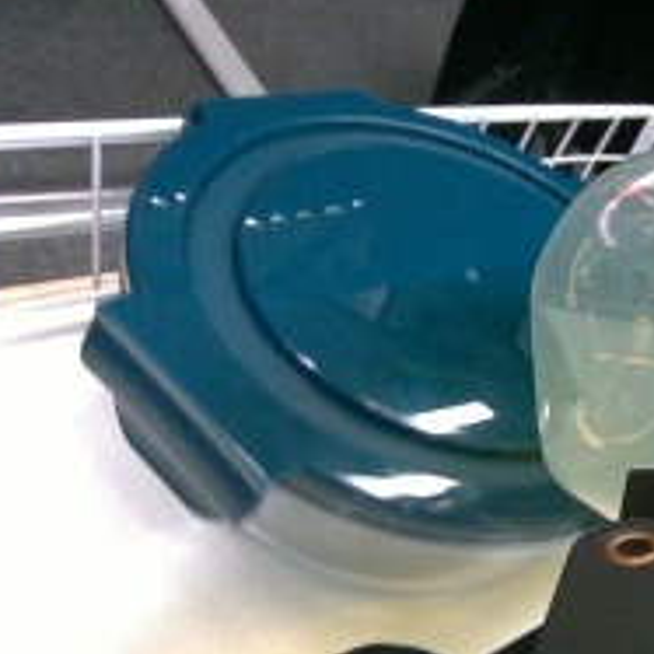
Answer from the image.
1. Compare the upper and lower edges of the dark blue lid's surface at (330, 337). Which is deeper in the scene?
The upper edge
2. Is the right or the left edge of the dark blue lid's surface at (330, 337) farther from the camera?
The right edge
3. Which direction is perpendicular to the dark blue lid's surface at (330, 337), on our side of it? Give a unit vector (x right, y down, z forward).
(0.22, -0.65, -0.72)
